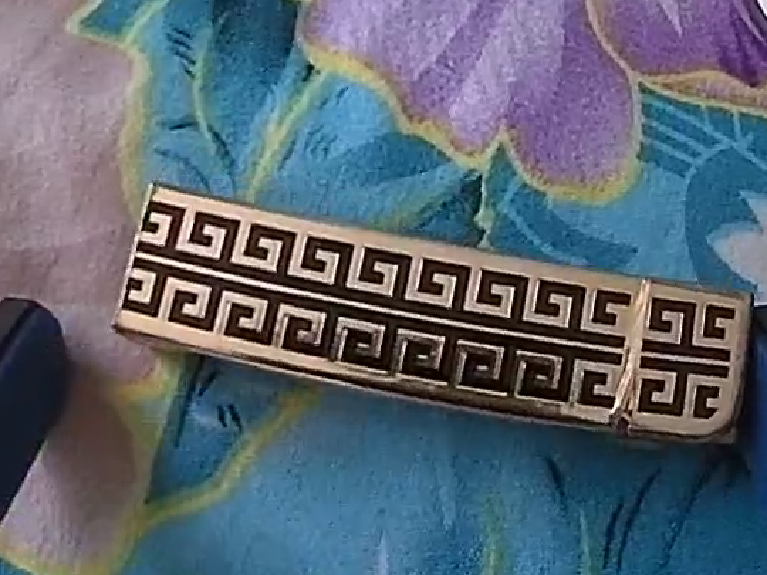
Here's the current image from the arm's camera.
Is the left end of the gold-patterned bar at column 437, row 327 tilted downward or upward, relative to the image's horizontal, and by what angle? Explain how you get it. Ends: left column 127, row 257; right column 751, row 374
Result: 11° upward
